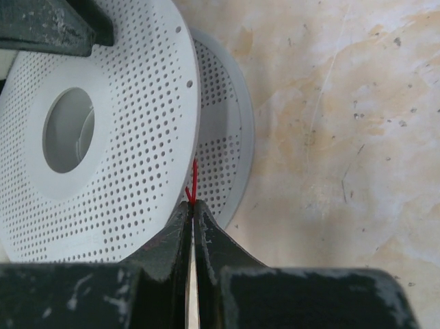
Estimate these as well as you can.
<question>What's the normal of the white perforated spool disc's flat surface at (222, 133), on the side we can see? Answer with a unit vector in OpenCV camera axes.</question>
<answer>[-0.49, -0.12, -0.87]</answer>
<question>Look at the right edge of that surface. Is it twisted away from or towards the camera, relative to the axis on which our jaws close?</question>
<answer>towards the camera</answer>
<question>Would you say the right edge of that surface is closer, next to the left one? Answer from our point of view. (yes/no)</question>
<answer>yes</answer>
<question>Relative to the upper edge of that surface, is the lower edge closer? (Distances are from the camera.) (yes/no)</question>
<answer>yes</answer>
